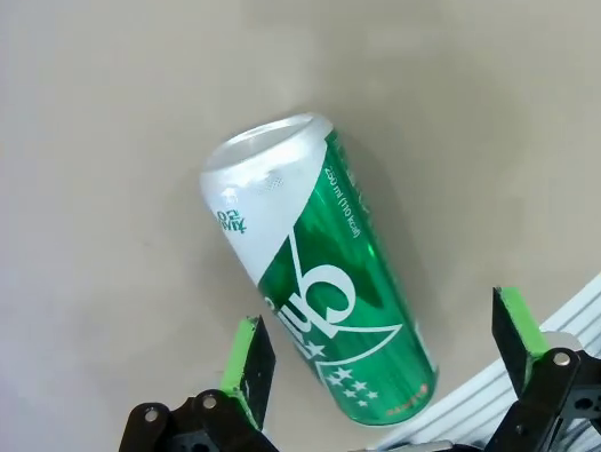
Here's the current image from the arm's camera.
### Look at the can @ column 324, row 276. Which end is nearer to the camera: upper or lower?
Upper.

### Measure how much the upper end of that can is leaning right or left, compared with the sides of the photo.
27° left.

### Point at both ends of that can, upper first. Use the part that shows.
column 252, row 127 and column 403, row 422

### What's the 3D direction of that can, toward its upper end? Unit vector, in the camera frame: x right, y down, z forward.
(-0.41, -0.84, -0.36)

